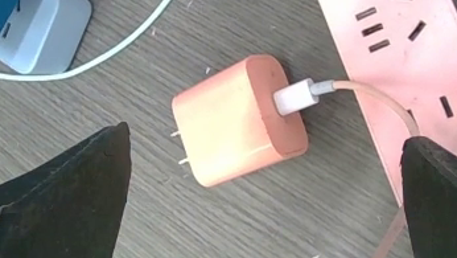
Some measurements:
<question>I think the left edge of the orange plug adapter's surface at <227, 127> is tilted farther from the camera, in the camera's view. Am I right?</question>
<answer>Yes</answer>
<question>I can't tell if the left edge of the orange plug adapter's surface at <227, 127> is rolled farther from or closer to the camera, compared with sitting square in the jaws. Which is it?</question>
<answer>Farther</answer>
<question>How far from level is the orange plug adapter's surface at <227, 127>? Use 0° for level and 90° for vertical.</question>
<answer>10°</answer>
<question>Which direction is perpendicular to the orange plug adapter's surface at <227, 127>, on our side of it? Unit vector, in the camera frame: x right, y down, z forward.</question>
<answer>(-0.59, 0.11, -0.80)</answer>
